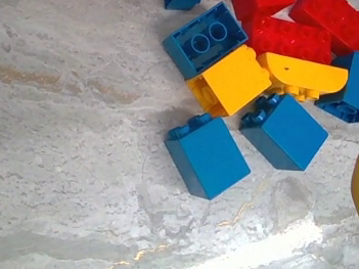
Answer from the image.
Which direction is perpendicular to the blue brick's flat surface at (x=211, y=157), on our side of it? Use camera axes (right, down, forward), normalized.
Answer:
(0.28, -0.03, -0.96)
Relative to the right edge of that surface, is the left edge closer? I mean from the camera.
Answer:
yep
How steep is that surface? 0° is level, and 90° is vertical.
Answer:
2°
